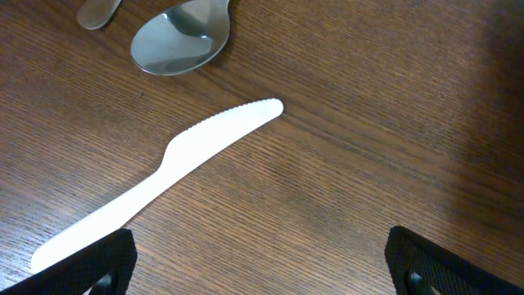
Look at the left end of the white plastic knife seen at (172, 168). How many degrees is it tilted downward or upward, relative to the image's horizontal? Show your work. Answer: Ends: left (33, 273); right (274, 91)
Result: 37° downward.
